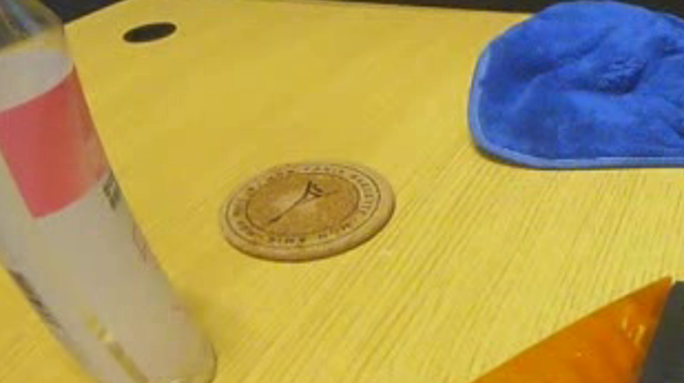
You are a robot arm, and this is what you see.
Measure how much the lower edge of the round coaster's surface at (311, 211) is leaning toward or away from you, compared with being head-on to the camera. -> 56 degrees toward me.
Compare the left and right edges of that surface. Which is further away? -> The left edge.
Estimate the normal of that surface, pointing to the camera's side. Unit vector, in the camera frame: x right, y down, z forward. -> [-0.22, -0.82, -0.52]
